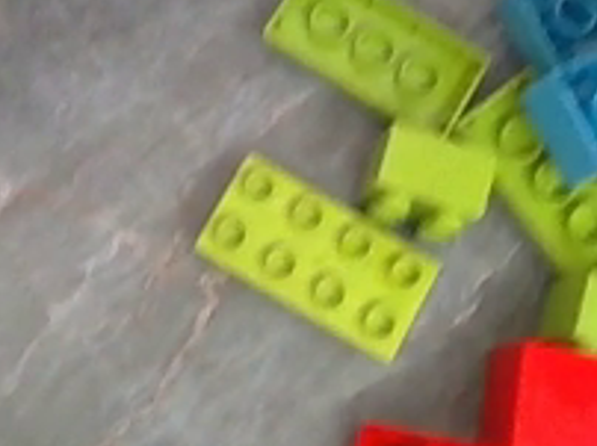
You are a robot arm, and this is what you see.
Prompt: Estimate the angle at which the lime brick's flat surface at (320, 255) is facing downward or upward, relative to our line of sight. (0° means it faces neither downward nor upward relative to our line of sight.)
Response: Up by 7 degrees.

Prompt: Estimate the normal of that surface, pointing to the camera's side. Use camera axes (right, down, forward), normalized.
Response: (0.14, -0.16, -0.98)

